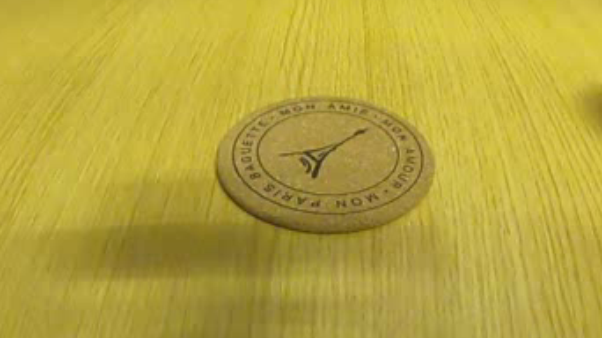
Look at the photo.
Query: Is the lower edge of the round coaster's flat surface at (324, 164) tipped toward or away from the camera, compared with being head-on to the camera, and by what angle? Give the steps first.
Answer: Normal (right, down, forward): (0.01, -0.75, -0.67)
Result: toward by 49°
